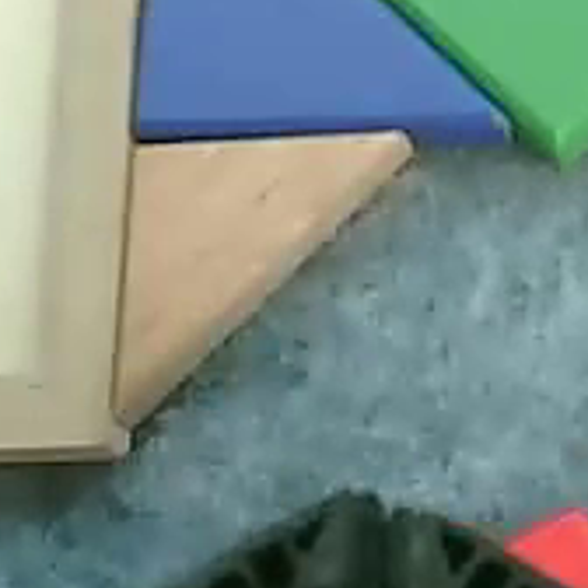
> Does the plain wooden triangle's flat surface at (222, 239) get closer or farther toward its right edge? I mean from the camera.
closer
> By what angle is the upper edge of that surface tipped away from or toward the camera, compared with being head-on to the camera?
18° away from the camera
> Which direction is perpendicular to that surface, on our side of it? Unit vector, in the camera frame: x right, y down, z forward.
[-0.24, -0.26, -0.94]
